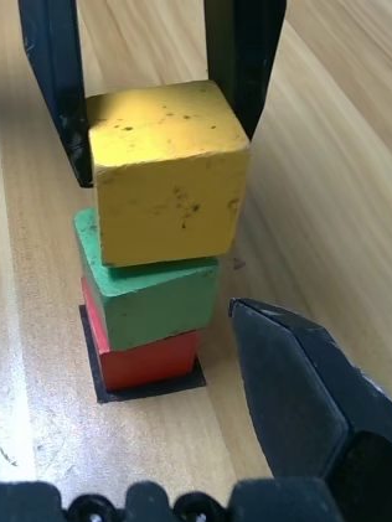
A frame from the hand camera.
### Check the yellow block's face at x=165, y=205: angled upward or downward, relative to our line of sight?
down

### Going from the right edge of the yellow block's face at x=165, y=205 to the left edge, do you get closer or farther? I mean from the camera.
closer

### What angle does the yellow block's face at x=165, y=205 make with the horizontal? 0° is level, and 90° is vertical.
86 degrees

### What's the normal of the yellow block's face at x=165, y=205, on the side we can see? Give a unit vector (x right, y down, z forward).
[0.20, 0.73, -0.65]

